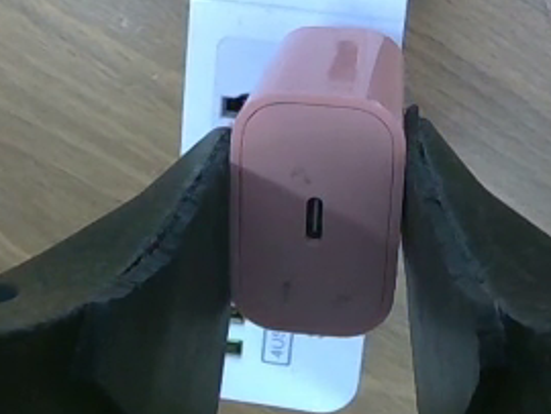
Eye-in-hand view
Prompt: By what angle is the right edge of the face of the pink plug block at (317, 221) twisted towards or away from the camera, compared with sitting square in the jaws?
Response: 5° towards the camera

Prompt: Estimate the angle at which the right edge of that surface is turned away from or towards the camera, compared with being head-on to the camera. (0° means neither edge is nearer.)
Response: 8° towards the camera

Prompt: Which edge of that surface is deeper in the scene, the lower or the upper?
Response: the lower edge

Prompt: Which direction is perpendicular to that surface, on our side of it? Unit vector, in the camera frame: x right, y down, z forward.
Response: [-0.17, 0.43, -0.89]

